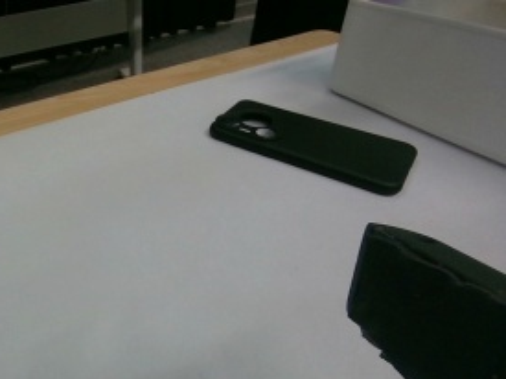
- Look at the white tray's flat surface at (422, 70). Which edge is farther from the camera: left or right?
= Left
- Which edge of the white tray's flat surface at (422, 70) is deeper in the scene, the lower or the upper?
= Lower
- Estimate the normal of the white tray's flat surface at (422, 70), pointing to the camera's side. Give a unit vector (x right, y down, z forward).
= (-0.72, 0.35, -0.60)
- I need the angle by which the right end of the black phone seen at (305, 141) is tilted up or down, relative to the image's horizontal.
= 18 deg down
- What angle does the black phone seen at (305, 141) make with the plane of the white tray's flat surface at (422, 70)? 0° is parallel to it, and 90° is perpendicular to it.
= 21 deg
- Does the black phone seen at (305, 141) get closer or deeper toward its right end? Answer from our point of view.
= Closer
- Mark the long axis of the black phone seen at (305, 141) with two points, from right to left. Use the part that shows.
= (408, 175) and (215, 111)
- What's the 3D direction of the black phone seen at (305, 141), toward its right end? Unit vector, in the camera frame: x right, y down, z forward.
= (0.89, 0.39, -0.25)
